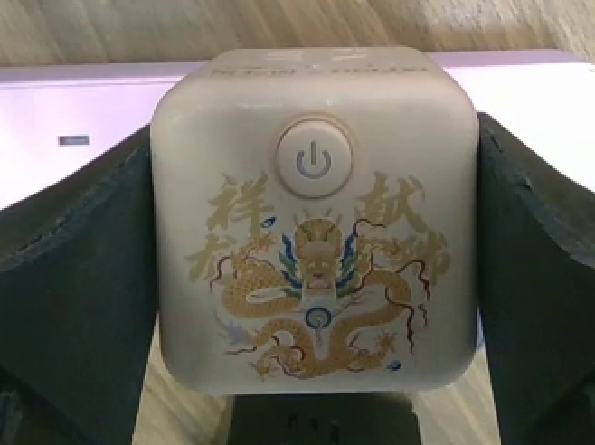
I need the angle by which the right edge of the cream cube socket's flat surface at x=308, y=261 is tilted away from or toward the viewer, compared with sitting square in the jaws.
Away by 3°
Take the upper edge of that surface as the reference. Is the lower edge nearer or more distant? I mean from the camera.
More distant
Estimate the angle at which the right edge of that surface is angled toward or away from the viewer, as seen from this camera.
Toward by 1°
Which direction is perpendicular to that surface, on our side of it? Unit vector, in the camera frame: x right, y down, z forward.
[-0.02, 0.29, -0.96]
